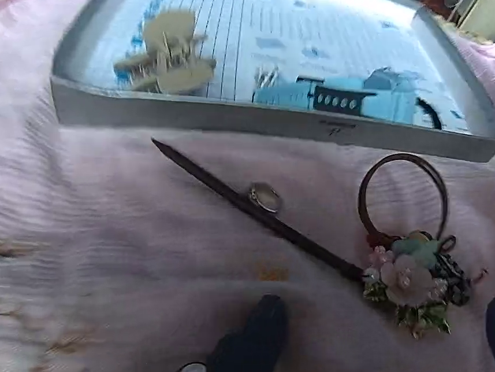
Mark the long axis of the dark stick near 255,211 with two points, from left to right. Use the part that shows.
151,139 and 364,279
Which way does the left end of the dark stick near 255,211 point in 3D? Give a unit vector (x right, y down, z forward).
[-0.79, -0.50, 0.36]
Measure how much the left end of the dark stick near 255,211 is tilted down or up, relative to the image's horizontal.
up by 33 degrees
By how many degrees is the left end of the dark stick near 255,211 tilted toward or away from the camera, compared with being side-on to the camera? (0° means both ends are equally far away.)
away by 20 degrees
